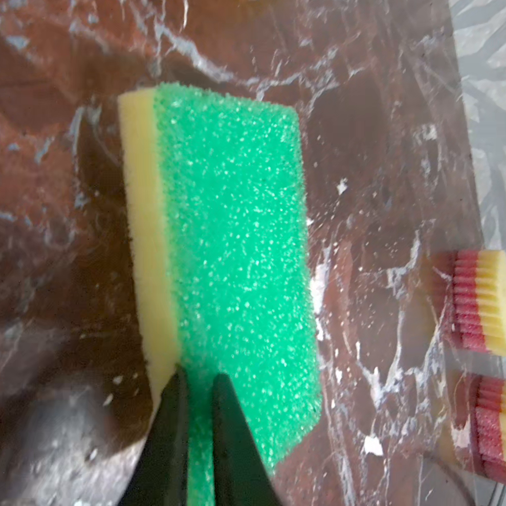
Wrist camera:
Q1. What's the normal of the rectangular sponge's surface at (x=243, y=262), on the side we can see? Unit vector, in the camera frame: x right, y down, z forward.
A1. x=0.78, y=0.03, z=-0.63

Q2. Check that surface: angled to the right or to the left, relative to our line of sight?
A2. right

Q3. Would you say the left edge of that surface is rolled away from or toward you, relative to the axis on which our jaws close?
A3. toward

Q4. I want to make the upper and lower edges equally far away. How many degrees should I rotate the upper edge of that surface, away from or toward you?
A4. turn it away from me by 4°

